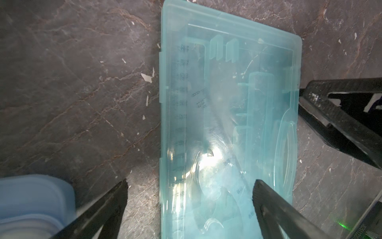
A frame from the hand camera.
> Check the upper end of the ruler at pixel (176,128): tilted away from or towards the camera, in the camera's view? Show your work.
Ends: upper (177,32); lower (175,238)
Axis, lower to upper (right, down, forward): x=0.02, y=-0.99, z=-0.11
Result: Towards the camera.
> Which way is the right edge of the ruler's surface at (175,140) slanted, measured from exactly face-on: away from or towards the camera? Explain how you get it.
Normal (right, down, forward): x=0.35, y=0.11, z=-0.93
Result: Away from the camera.
